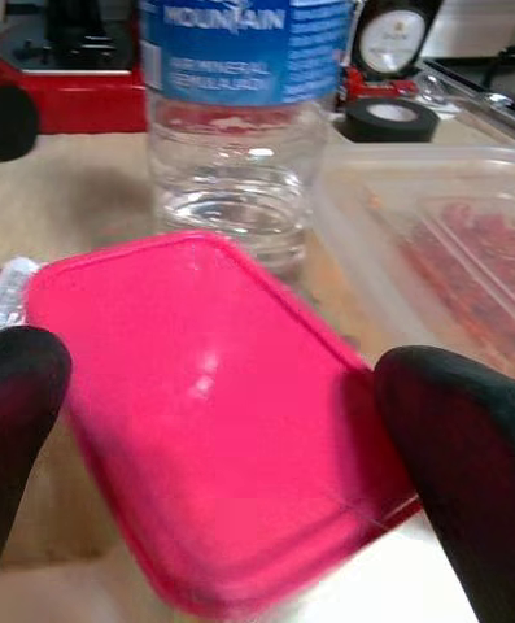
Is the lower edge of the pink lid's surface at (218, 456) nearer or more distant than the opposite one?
nearer

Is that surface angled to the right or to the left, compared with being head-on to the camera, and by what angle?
0 degrees

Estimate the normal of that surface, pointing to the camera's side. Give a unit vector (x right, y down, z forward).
x=0.05, y=-0.71, z=-0.70

